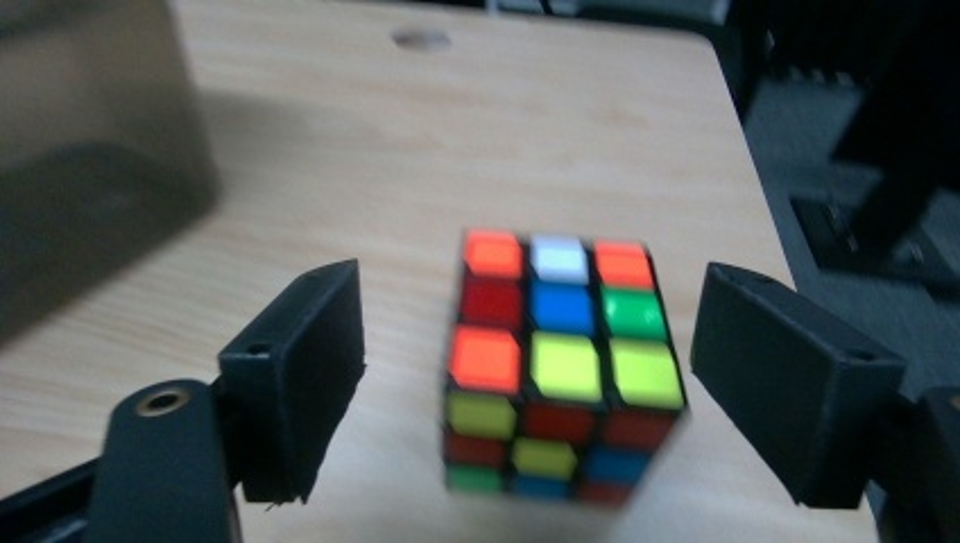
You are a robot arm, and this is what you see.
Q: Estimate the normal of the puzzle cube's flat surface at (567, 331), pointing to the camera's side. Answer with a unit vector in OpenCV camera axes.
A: (0.02, -0.72, -0.70)
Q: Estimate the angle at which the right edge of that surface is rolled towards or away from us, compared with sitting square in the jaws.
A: 1 degree away.
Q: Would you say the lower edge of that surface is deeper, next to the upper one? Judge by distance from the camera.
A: No.
